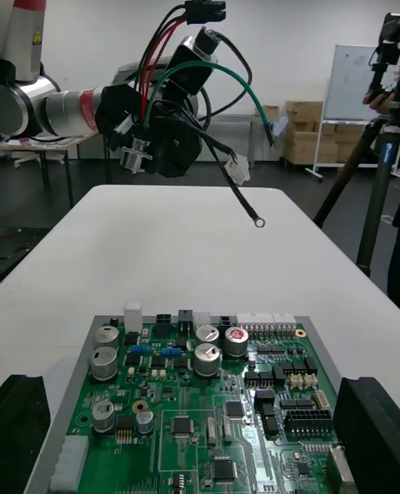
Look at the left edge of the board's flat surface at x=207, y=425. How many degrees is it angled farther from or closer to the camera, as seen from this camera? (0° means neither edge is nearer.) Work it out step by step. Normal (right, down, forward): [0.04, -0.89, -0.46]
Result: 4 degrees closer
